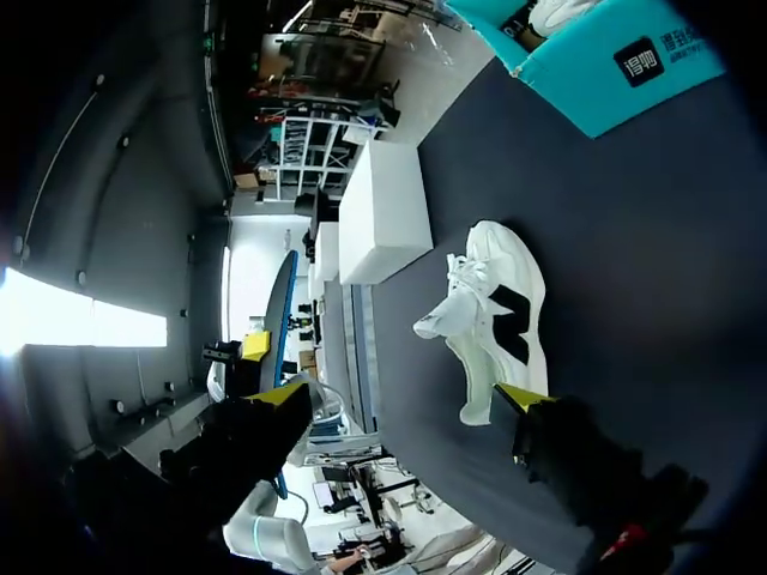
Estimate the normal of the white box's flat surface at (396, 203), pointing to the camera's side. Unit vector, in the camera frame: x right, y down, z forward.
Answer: [0.37, -0.21, -0.90]
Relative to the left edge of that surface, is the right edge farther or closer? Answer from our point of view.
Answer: farther
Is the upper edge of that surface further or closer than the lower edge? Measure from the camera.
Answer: further
